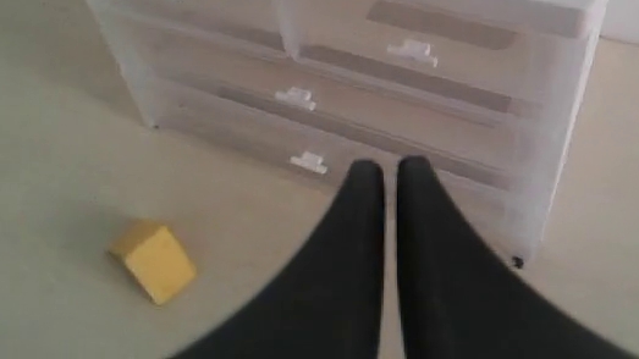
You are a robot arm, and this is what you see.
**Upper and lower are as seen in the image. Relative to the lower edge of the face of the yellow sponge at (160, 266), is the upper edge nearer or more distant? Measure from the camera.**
Nearer

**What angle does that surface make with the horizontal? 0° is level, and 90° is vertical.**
72 deg

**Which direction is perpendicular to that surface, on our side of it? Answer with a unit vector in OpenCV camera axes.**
x=0.62, y=0.32, z=-0.72

